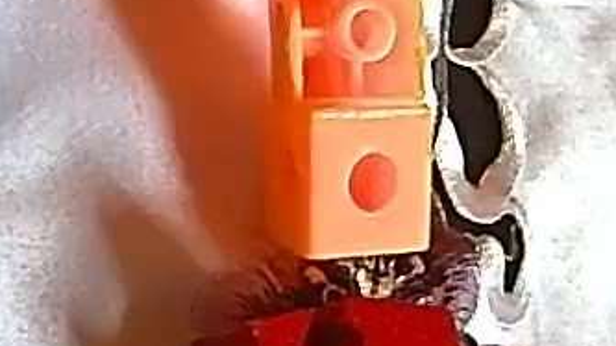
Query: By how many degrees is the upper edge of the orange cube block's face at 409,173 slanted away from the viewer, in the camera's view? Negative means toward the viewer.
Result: -4
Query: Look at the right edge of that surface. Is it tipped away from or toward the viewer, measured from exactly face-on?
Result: Away from the viewer.
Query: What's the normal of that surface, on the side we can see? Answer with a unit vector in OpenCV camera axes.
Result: x=0.51, y=0.06, z=-0.86
